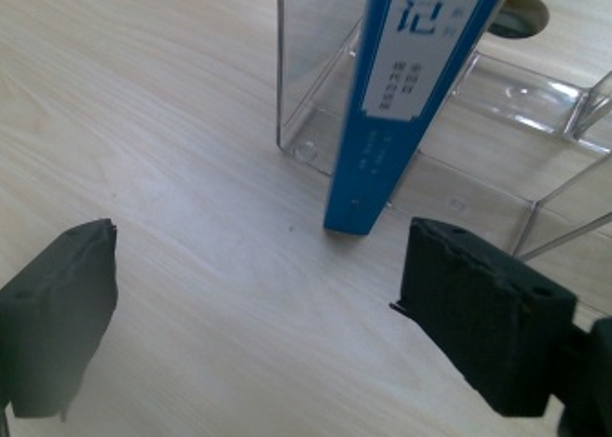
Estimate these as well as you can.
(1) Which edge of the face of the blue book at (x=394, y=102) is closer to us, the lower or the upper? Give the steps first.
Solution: Normal (right, down, forward): [-0.17, 0.91, -0.38]
Result: The upper edge
